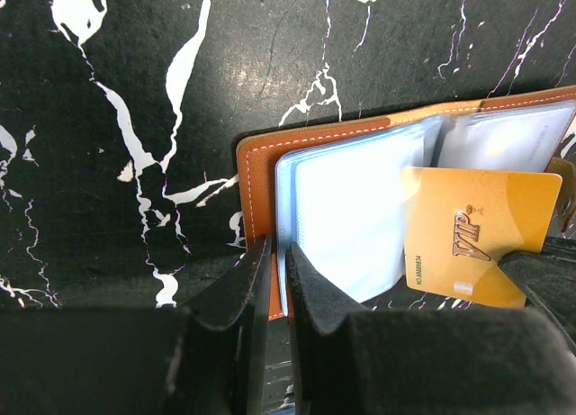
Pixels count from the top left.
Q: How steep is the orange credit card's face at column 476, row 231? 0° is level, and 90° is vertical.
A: 51 degrees
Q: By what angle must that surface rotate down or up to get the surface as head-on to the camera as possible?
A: Turn it up by 39 degrees
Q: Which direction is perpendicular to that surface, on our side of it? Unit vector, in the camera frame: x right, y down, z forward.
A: x=-0.51, y=0.58, z=-0.64
